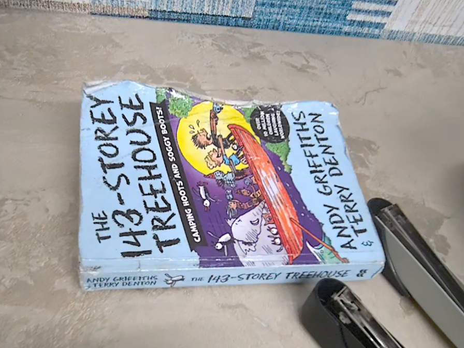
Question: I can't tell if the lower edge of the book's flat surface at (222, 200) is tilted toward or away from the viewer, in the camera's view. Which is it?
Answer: Toward

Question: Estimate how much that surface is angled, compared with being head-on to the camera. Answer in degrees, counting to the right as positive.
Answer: 19

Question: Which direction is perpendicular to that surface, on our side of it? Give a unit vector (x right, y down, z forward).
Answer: [0.29, -0.60, -0.75]

